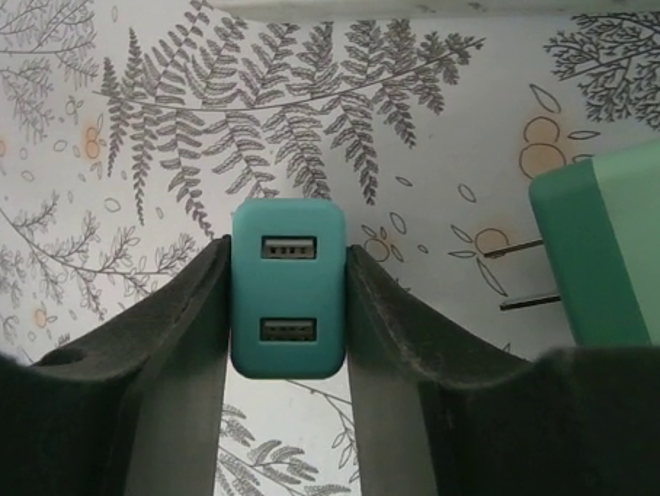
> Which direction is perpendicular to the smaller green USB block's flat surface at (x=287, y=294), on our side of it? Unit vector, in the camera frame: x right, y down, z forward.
x=0.13, y=0.07, z=-0.99
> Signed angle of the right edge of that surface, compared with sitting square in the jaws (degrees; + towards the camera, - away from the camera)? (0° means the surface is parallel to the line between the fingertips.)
-4
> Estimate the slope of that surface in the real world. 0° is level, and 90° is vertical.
40°
